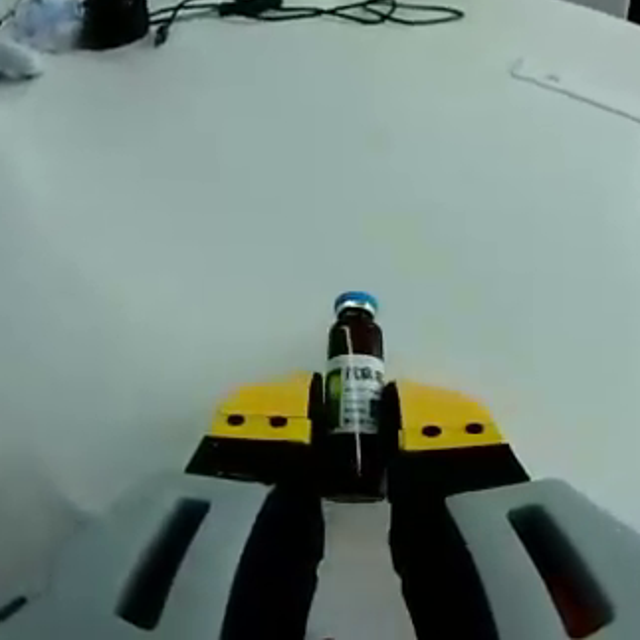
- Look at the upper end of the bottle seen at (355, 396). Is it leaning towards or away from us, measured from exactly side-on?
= Away from us.
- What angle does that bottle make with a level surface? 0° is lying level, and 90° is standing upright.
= 3 deg.
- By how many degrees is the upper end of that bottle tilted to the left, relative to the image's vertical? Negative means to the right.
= -1
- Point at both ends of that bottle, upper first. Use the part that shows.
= (357, 292) and (354, 498)
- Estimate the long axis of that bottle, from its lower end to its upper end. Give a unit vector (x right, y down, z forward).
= x=0.08, y=-0.81, z=0.58
